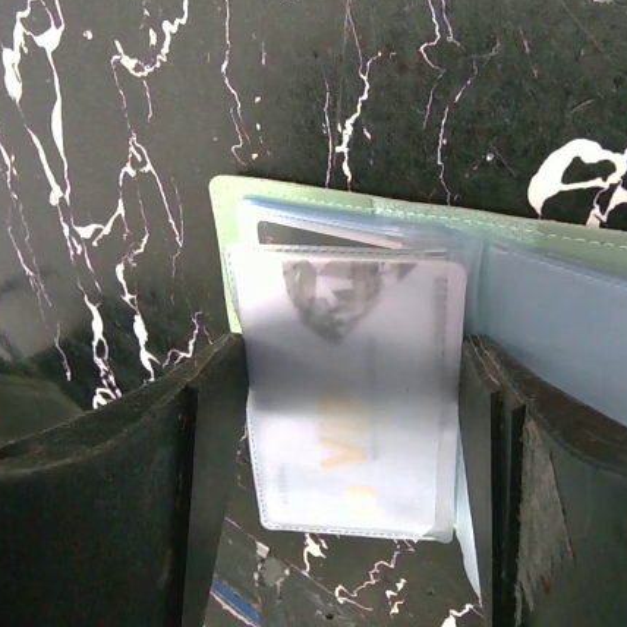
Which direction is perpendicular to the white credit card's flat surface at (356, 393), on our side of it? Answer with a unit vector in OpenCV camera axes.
(-0.21, 0.47, -0.86)

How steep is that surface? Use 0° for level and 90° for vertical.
26°

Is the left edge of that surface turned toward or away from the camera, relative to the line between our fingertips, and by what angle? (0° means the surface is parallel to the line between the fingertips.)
away by 7°

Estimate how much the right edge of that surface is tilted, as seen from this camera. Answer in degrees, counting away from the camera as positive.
-10

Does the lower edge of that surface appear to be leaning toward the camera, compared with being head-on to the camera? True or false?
false

